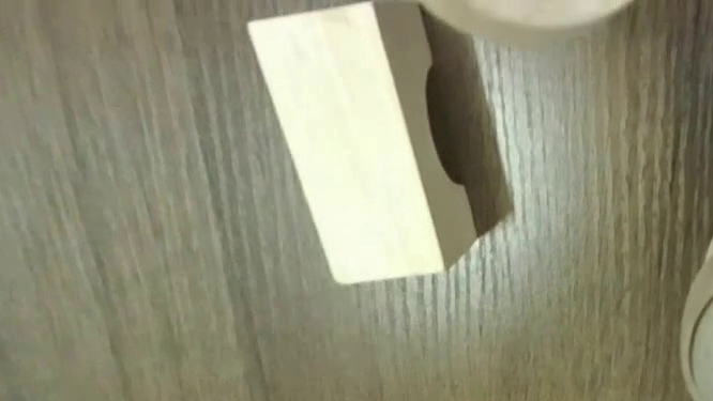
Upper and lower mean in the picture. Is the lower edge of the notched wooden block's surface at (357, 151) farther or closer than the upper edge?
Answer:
farther
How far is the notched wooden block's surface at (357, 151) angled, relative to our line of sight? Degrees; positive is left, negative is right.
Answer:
26
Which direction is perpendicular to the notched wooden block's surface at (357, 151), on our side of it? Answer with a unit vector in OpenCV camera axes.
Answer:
(-0.43, 0.26, -0.87)
